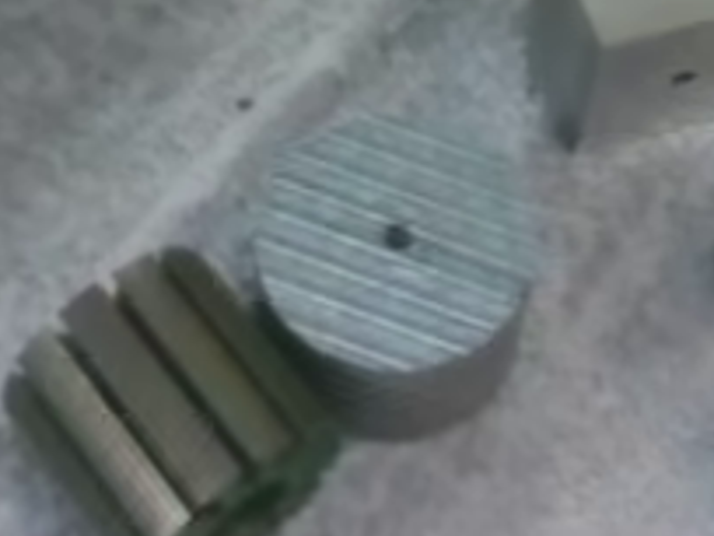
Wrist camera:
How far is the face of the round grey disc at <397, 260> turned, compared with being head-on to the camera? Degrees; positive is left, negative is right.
-6
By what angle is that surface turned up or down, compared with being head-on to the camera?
28° up.
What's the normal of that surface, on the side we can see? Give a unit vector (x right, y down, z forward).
x=0.07, y=-0.46, z=-0.89
